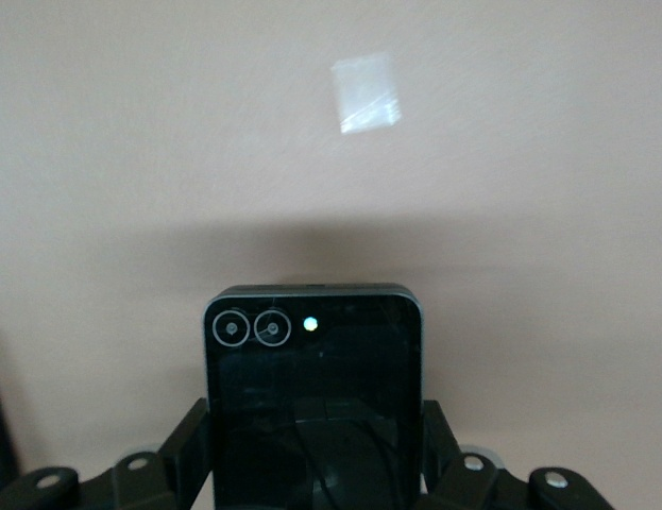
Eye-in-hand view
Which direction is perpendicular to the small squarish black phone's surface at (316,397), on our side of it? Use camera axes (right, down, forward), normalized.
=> (-0.02, 0.10, -1.00)
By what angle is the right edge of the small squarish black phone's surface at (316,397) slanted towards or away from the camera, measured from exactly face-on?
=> Towards by 3°.
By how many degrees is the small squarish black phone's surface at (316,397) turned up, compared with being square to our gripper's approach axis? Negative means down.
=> -1
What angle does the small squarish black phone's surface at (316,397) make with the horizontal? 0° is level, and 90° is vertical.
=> 4°.
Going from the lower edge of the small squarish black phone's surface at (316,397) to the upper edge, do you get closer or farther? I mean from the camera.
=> Closer.
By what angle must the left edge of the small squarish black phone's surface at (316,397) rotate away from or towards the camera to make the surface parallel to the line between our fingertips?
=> Turn it away from the camera by 1°.
